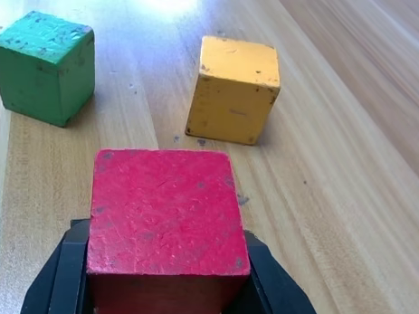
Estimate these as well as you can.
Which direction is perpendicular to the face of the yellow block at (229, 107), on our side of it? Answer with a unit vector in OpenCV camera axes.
(-0.02, 0.67, -0.74)
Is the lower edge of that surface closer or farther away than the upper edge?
Farther away
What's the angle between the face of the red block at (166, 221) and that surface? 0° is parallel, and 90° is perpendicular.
84°
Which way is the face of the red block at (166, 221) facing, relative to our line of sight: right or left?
Right
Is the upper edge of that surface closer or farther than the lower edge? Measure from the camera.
Farther
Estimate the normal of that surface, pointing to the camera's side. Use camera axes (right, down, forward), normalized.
(0.26, -0.63, -0.73)
